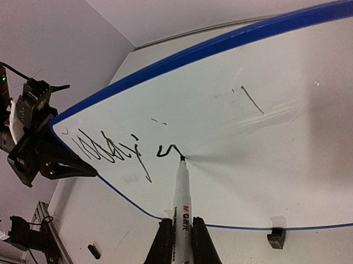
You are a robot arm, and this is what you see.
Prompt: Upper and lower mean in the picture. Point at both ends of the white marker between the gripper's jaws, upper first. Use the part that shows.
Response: 183,156 and 181,263

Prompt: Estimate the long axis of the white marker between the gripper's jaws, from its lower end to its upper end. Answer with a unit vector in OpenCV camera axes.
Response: (0.04, -0.43, 0.90)

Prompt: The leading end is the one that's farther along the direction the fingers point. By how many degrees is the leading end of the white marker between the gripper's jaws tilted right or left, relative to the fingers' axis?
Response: 1 deg right

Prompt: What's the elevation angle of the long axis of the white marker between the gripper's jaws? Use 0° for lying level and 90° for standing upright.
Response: 26 deg

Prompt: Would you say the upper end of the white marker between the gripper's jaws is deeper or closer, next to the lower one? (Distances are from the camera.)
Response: Deeper

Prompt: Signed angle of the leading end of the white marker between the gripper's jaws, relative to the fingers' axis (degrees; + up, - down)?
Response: -3

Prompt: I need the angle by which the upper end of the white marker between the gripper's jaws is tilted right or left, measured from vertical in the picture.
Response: 1 deg right

